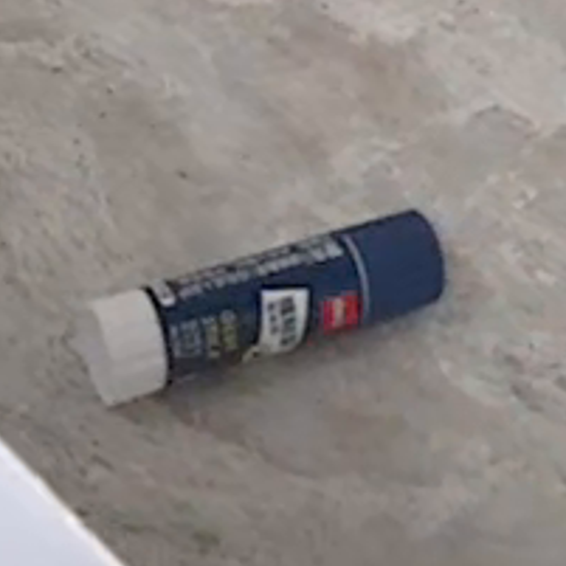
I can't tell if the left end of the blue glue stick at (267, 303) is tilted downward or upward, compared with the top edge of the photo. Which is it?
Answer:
down
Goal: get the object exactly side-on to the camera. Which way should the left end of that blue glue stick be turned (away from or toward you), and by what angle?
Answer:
turn it away from me by 20°
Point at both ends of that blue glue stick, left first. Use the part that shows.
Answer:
(87, 356) and (442, 252)
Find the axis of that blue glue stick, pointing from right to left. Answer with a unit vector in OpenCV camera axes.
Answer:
x=-0.91, y=0.24, z=-0.35
